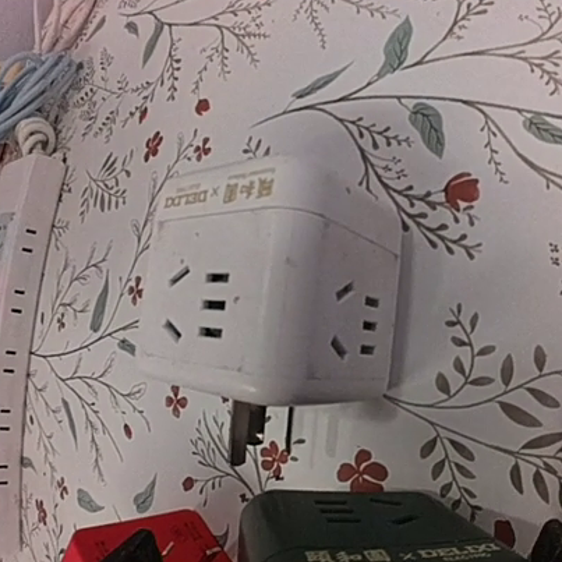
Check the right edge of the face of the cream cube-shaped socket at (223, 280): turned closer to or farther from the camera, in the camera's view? Closer.
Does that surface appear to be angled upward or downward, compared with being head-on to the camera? Up.
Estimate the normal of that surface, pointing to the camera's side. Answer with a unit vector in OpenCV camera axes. (-0.61, -0.17, -0.77)
